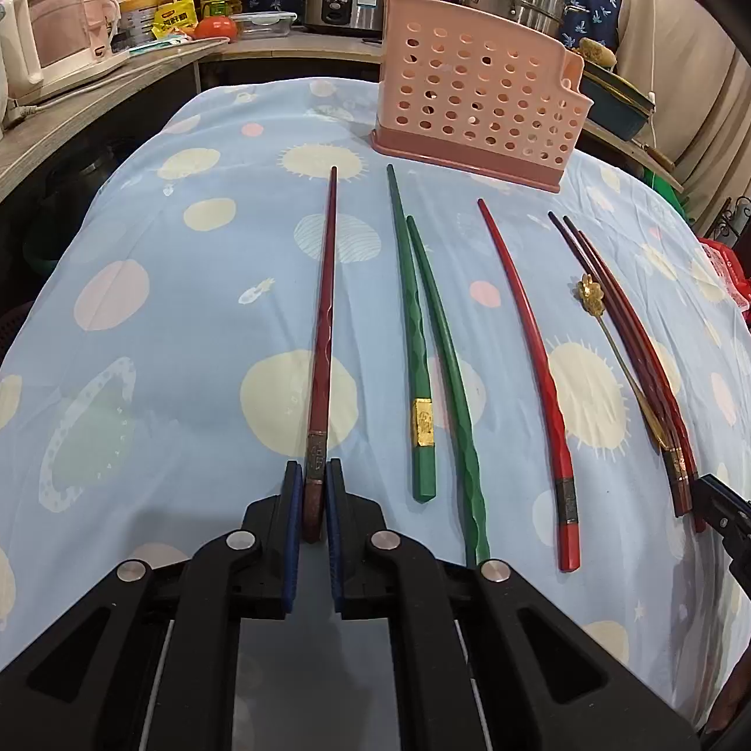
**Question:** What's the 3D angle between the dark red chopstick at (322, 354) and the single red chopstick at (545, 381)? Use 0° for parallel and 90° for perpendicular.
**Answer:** 1 degree

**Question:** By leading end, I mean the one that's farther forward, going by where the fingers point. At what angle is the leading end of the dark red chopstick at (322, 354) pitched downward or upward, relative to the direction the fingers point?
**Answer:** Up by 45 degrees

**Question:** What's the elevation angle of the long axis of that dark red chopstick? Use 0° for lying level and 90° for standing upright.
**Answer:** 0 degrees

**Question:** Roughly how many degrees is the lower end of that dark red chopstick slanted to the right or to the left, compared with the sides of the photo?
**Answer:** Left by 4 degrees

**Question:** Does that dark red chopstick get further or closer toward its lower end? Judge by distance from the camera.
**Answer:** Closer

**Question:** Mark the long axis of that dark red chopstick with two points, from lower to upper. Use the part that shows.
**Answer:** (309, 542) and (333, 166)

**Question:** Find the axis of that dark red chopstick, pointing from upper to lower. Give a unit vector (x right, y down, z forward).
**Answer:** (0.02, 0.86, -0.51)

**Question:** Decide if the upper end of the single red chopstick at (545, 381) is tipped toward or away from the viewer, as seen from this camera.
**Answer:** Away

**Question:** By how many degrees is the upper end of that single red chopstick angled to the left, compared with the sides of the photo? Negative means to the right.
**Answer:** 14

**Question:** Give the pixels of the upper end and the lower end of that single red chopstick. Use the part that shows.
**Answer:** (479, 199) and (568, 572)

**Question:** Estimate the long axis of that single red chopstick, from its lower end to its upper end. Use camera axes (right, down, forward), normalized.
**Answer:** (-0.01, -0.86, 0.51)

